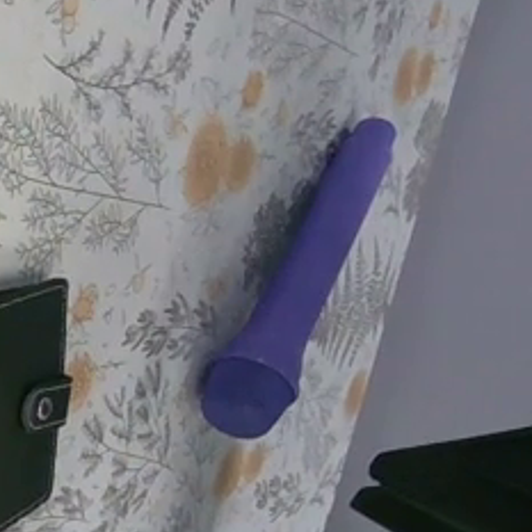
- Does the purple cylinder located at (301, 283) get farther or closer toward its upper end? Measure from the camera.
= farther
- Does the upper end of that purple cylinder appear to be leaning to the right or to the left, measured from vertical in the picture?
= right
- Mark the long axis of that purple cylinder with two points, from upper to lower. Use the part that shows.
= (380, 119) and (228, 434)
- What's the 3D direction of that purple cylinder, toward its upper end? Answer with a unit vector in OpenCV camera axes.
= x=0.32, y=-0.71, z=0.63
